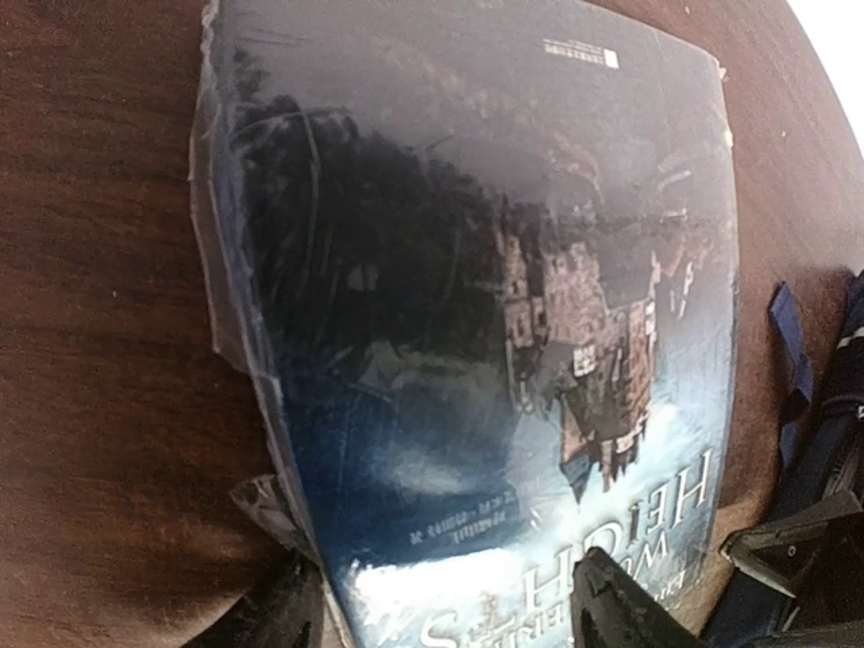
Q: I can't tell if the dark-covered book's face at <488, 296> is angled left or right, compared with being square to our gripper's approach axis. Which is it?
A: right
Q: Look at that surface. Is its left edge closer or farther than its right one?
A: closer
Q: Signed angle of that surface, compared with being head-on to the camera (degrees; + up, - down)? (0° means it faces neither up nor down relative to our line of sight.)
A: -6
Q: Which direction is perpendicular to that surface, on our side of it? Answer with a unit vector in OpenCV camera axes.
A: x=0.46, y=0.14, z=-0.88
